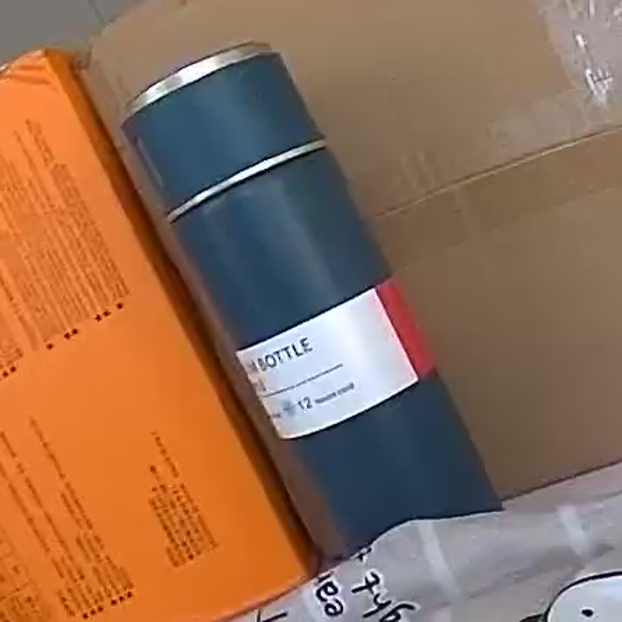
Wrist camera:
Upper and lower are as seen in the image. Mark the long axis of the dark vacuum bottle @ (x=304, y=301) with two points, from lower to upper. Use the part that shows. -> (x=424, y=542) and (x=184, y=66)
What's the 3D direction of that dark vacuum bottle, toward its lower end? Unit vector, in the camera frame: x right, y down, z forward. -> x=0.44, y=0.89, z=0.07
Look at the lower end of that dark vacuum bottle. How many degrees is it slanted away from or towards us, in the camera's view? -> Away by 4°.
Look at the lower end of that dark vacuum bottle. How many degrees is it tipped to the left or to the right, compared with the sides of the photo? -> Right by 27°.
